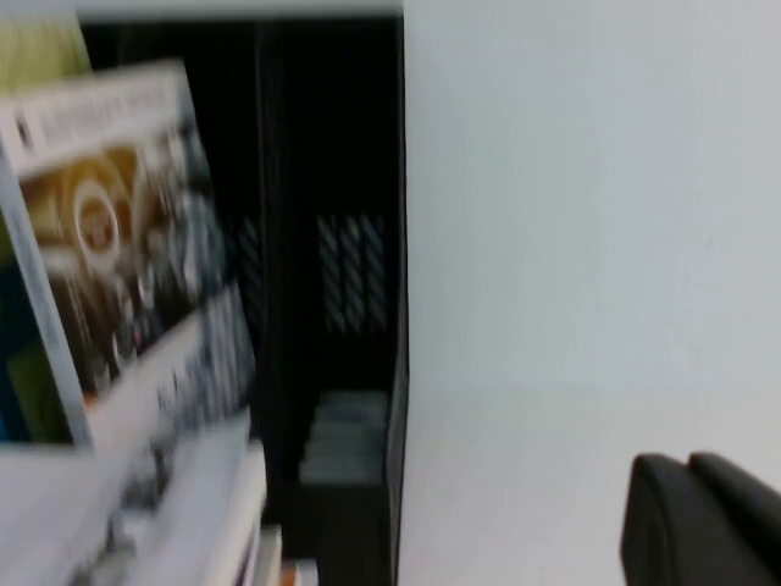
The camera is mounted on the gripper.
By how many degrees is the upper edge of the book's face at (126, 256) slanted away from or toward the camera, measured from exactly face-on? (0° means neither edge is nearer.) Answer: 3 degrees away
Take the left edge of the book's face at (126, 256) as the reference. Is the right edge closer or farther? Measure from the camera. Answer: farther
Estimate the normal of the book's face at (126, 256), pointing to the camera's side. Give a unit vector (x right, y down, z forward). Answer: (0.98, -0.01, -0.21)
